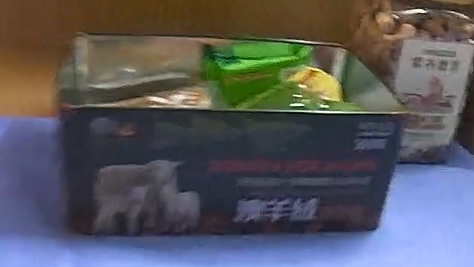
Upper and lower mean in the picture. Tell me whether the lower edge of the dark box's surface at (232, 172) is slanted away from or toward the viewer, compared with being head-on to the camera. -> away
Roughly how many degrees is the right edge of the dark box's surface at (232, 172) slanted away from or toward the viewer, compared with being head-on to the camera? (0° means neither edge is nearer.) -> away by 11 degrees
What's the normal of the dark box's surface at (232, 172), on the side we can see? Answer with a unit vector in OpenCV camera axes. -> [0.17, 0.45, -0.88]
